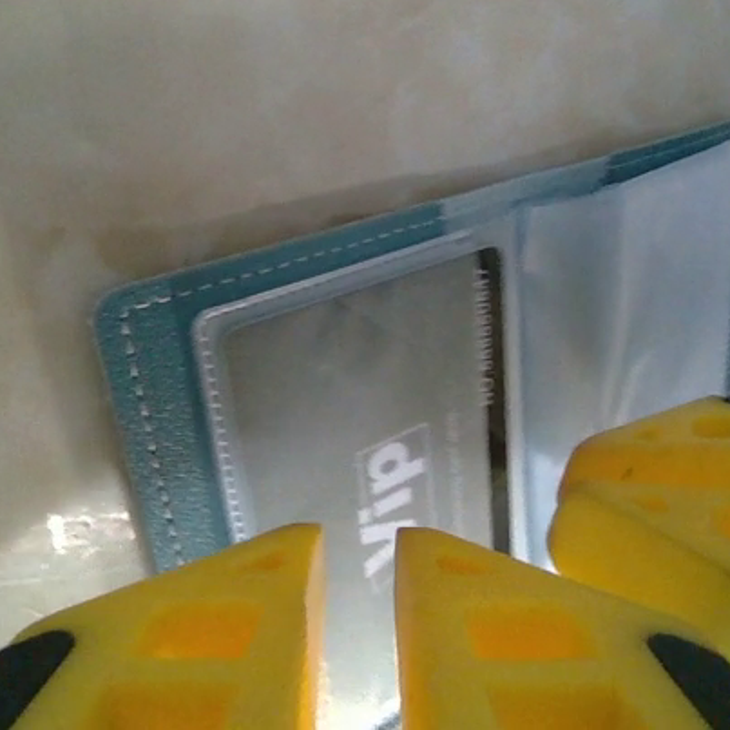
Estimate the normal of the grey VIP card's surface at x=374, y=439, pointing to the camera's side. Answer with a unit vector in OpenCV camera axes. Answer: (0.55, 0.30, -0.78)
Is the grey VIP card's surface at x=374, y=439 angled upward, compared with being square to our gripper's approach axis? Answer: yep
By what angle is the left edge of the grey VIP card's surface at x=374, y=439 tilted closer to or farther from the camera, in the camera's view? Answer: closer by 37 degrees
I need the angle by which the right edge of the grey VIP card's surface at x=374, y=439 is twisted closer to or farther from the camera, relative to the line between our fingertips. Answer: farther by 33 degrees
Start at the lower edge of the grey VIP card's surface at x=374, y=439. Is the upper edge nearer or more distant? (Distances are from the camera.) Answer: nearer
